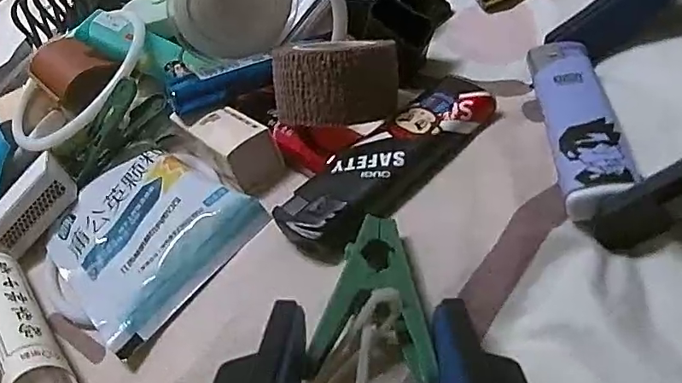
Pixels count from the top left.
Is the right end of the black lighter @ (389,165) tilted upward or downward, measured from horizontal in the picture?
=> upward
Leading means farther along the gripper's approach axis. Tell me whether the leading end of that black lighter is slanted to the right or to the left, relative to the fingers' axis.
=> to the right
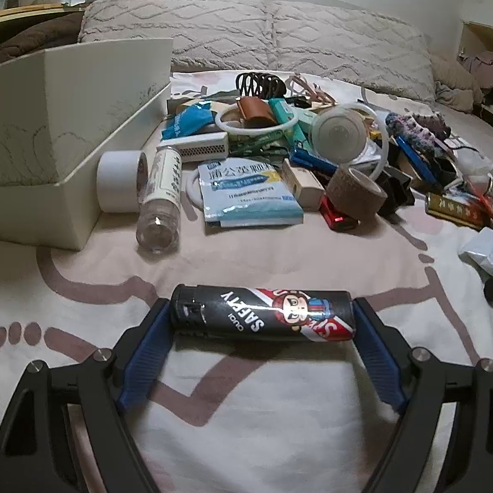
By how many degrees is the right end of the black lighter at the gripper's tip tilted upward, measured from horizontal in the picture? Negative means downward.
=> -3
